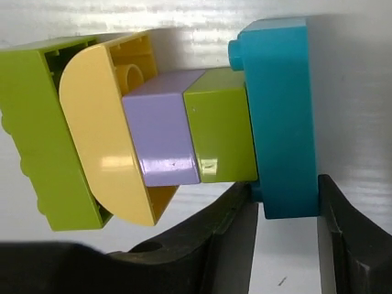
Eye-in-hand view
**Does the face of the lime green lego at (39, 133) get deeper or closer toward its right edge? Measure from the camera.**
Closer

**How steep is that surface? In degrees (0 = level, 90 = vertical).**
2 degrees

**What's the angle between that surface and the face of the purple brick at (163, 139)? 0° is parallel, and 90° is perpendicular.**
3 degrees

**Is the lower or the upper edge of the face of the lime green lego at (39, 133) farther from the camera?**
Lower

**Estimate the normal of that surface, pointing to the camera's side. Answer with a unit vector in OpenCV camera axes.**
[-0.29, 0.40, -0.87]

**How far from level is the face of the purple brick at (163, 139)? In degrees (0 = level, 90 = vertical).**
2 degrees

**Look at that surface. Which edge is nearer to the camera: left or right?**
Right

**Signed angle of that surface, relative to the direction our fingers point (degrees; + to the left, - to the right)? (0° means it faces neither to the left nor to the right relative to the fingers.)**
-1

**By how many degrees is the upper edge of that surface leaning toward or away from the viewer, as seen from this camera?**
Toward by 25 degrees

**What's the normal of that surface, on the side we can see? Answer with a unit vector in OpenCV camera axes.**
[-0.25, 0.41, -0.88]

